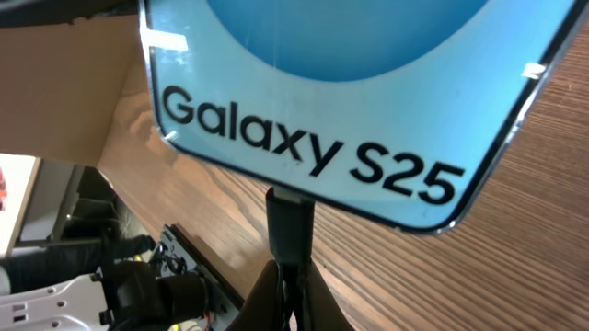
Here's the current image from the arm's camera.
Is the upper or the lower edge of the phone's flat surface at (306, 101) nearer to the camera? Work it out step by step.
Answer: Normal (right, down, forward): (-0.31, 0.42, -0.85)
Result: the upper edge
